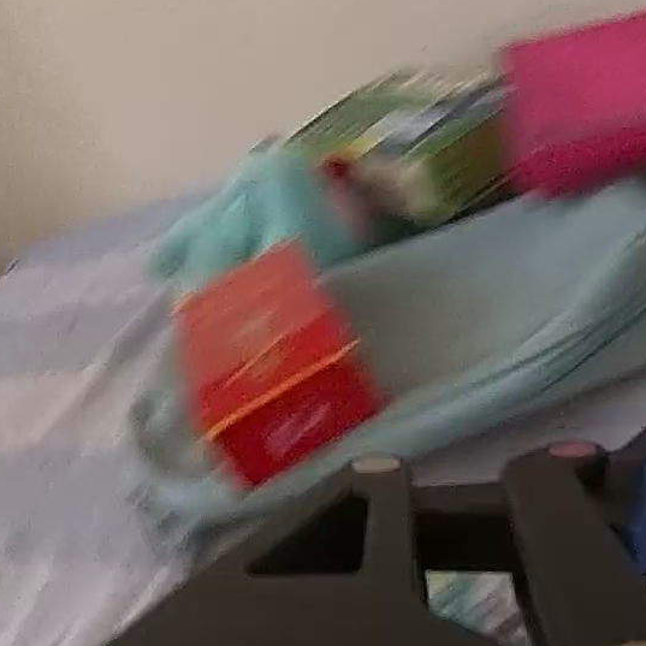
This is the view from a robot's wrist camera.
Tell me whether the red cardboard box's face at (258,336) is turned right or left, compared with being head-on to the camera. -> left
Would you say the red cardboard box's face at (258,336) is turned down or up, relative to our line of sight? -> up
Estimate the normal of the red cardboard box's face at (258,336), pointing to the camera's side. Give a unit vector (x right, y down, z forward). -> x=-0.42, y=-0.74, z=-0.52
